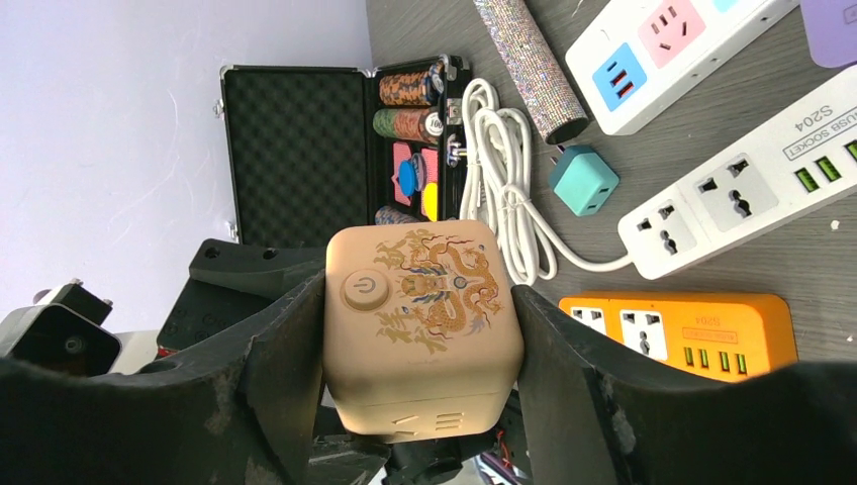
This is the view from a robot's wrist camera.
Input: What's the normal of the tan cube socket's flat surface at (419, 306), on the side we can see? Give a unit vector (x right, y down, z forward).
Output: x=0.00, y=-0.62, z=-0.79
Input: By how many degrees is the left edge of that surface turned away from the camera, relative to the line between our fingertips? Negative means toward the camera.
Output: 0
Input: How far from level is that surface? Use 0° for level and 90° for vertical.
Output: 73°
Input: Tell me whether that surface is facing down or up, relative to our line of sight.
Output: Up
